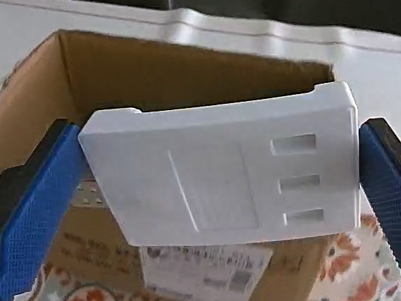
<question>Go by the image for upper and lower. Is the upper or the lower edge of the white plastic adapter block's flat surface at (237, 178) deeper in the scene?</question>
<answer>Lower</answer>
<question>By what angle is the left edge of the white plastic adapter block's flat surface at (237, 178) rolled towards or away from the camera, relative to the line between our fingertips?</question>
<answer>5° away</answer>
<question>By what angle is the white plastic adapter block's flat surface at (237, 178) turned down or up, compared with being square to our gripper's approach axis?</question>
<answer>4° down</answer>
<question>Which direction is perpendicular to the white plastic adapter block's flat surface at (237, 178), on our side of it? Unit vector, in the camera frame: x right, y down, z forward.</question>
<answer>x=-0.12, y=0.61, z=-0.78</answer>
